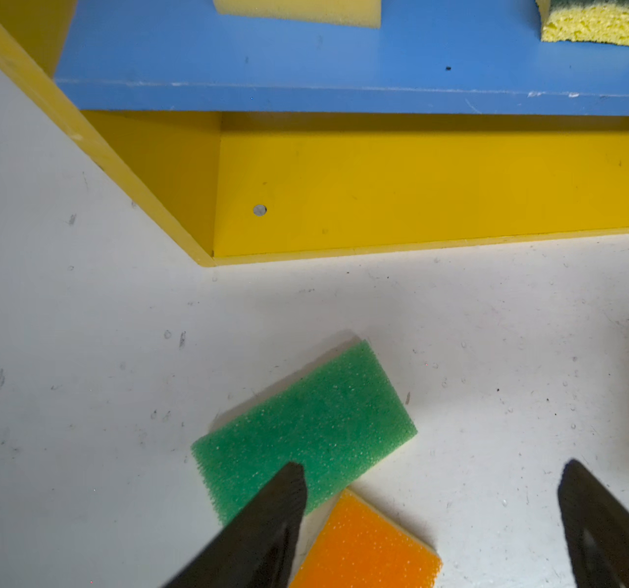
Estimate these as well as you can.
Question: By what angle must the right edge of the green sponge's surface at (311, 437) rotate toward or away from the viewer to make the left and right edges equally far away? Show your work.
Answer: Normal (right, down, forward): x=-0.13, y=-0.35, z=-0.93
Result: turn it 8° away from the viewer

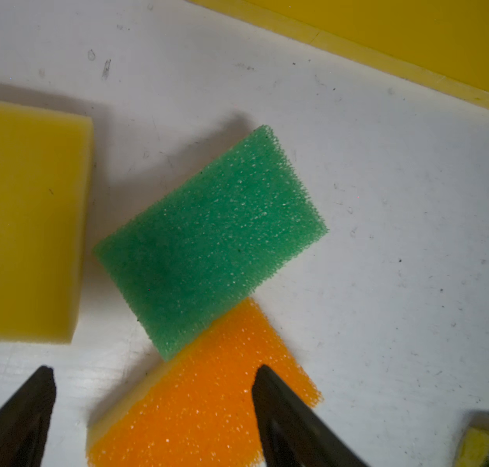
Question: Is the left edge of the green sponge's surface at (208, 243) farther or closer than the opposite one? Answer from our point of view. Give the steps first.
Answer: Normal (right, down, forward): x=0.47, y=0.04, z=-0.88
Result: closer

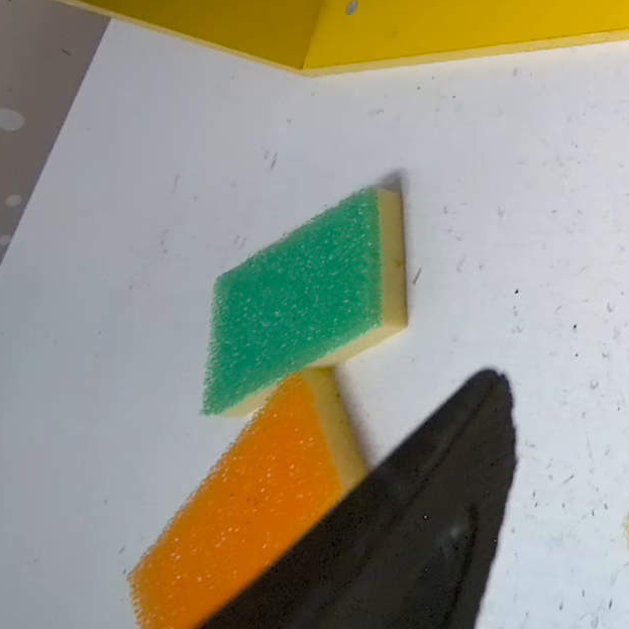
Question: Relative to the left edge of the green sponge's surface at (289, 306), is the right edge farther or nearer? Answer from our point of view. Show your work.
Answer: Normal (right, down, forward): x=-0.82, y=-0.10, z=-0.56
Result: nearer

